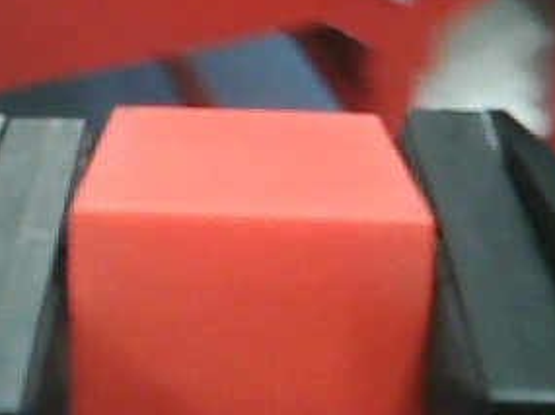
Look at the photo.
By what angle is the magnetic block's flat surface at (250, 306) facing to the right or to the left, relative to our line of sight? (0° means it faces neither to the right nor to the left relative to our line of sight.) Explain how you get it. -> Normal (right, down, forward): x=0.02, y=0.46, z=-0.89
Result: 0°
